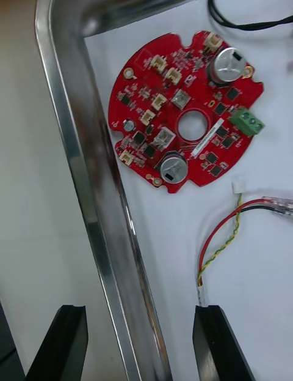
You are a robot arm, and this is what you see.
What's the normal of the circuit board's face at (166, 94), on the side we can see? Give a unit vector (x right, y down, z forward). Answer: (-0.04, 0.31, -0.95)
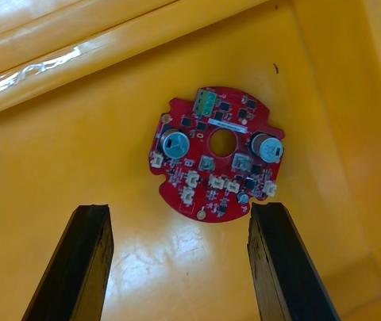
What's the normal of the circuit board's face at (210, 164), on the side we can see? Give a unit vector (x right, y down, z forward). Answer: (0.21, 0.26, -0.94)
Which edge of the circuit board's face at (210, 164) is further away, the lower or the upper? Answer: lower
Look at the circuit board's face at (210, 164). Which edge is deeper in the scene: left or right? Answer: right
